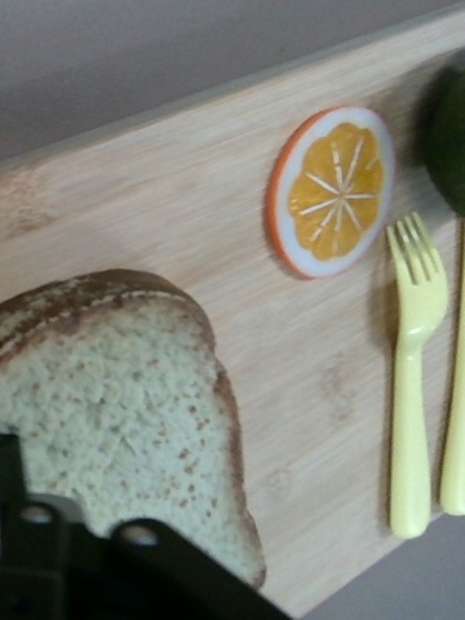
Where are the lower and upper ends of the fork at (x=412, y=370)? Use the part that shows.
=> (x=403, y=537) and (x=422, y=213)
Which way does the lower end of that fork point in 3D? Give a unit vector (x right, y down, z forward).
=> [0.05, 0.84, 0.55]
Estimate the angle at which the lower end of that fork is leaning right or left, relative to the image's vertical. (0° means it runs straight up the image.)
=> left by 3°
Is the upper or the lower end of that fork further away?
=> lower
